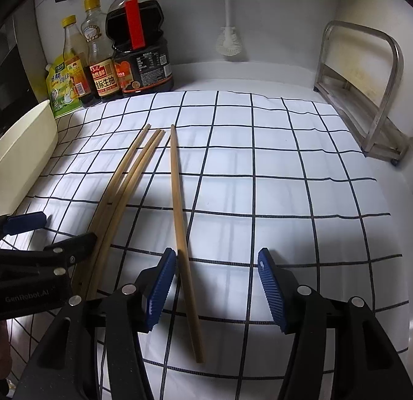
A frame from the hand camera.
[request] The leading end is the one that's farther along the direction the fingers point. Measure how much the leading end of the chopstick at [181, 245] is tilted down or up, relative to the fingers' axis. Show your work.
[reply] Ends: upper [173, 125]; lower [201, 363]
Axis, lower to upper (right, down, forward): (-0.16, -0.80, 0.58)
Fingers: (0.05, -0.20, 0.98)
Result: 43 degrees up
